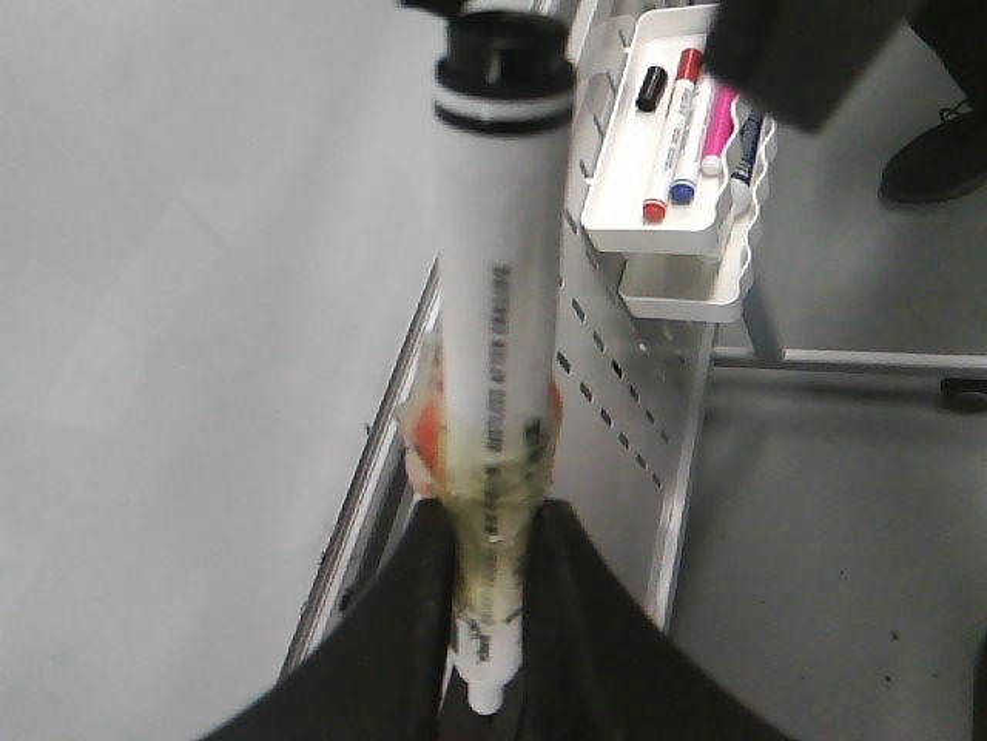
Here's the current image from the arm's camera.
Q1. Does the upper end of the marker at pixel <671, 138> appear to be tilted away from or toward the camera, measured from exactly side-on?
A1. away

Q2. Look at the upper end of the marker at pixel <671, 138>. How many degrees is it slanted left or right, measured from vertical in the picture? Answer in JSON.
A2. {"direction": "right", "degrees": 14}

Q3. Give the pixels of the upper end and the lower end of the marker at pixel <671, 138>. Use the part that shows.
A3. <694, 48> and <650, 221>

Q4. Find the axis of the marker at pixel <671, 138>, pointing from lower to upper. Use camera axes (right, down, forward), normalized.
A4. (0.28, -0.89, 0.34)

